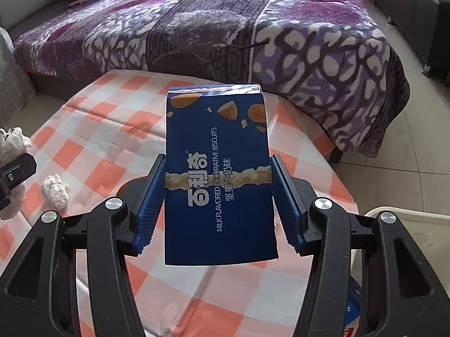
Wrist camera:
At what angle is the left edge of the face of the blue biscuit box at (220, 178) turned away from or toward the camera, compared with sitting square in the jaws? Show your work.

Normal (right, down, forward): x=0.02, y=-0.15, z=-0.99
Line between the fingertips: x=1.00, y=0.00, z=0.02
Result: 0°

